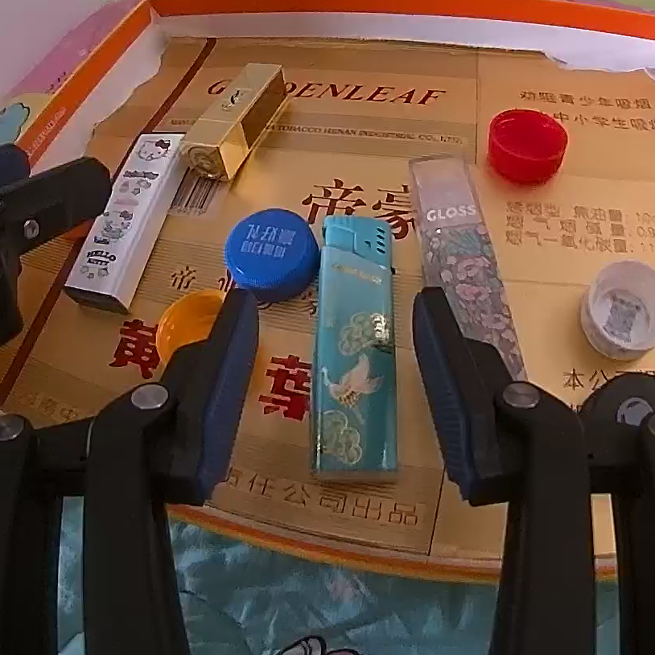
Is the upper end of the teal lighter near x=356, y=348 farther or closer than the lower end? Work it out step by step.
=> Ends: upper x=360, y=216; lower x=351, y=479
Axis, lower to upper (right, down, forward): (0.06, -0.91, 0.40)
Result: Farther.
